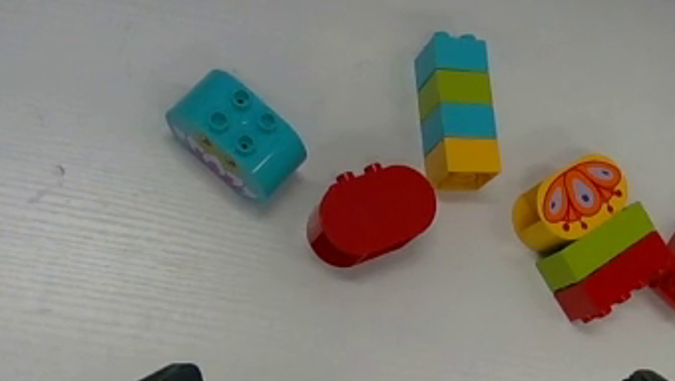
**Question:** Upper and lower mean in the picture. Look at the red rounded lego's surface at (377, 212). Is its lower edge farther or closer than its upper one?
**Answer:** closer

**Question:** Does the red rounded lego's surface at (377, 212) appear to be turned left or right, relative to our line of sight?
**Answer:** right

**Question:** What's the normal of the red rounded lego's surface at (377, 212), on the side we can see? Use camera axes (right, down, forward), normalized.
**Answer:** x=0.22, y=-0.29, z=-0.93

